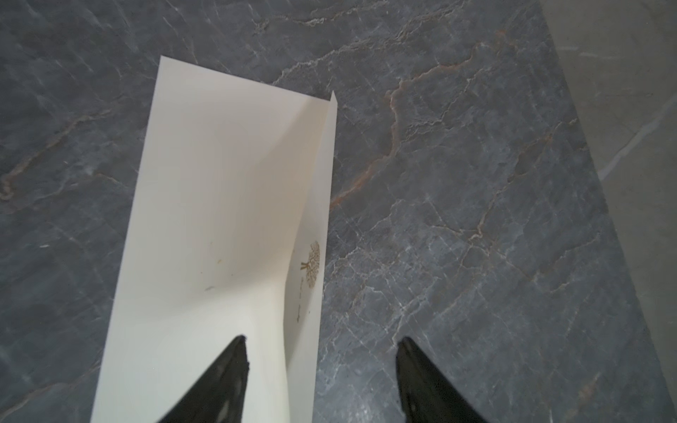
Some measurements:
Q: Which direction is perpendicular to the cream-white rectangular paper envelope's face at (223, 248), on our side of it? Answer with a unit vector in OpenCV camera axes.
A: [0.32, -0.11, -0.94]
